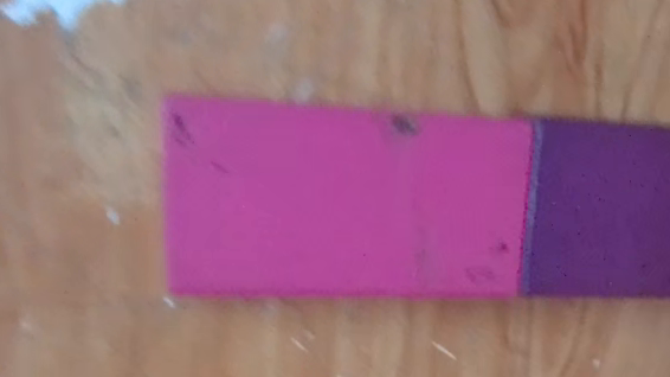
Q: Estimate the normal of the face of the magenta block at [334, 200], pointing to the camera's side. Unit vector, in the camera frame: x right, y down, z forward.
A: x=0.16, y=0.09, z=-0.98
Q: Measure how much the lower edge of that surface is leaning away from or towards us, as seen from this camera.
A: away from us by 6 degrees
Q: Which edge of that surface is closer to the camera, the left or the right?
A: the left edge
